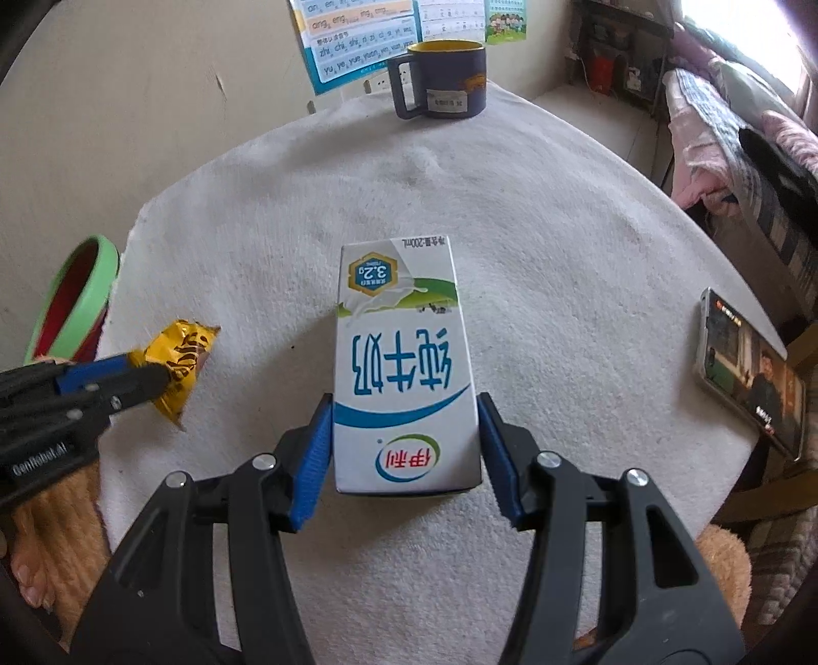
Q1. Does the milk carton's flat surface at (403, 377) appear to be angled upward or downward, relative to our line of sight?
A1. Up.

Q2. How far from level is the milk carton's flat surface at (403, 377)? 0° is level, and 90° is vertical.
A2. 3°.

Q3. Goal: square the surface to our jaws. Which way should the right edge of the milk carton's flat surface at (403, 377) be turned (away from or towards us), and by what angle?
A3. Turn it 5° away from us.

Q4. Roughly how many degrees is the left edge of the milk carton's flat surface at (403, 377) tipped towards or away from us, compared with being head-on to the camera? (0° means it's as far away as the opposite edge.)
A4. 6° away.

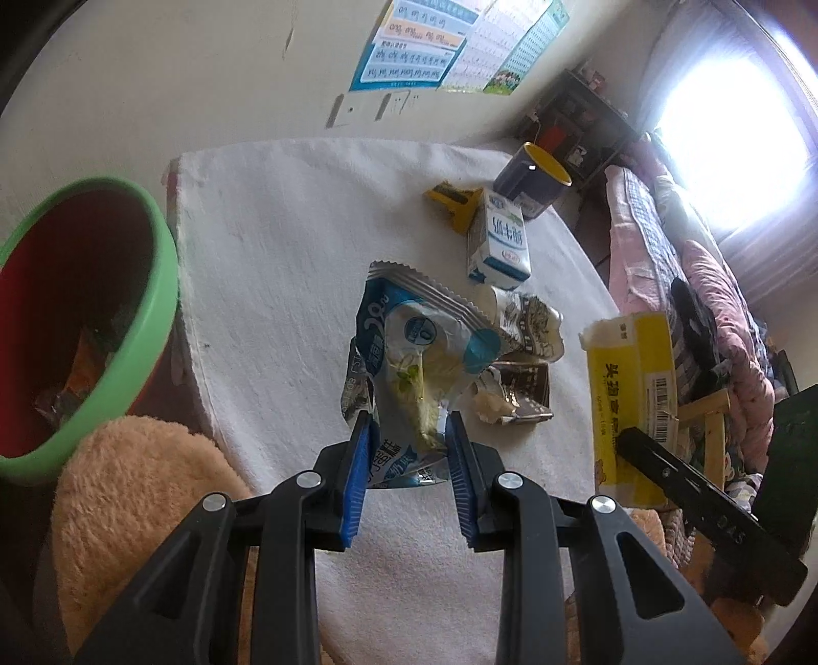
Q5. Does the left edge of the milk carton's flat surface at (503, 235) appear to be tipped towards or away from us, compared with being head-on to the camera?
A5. Towards.

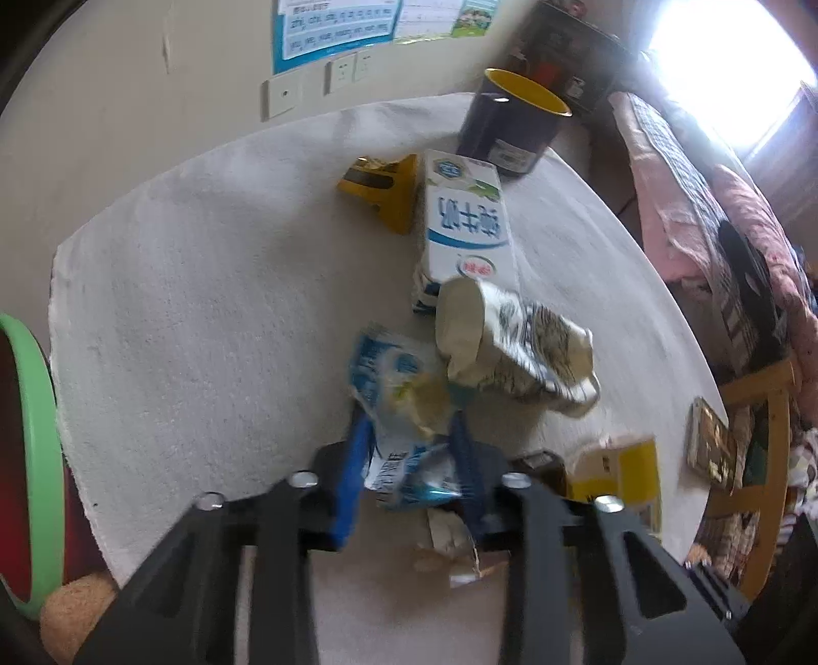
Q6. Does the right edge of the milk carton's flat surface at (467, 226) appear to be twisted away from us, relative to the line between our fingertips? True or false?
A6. True.

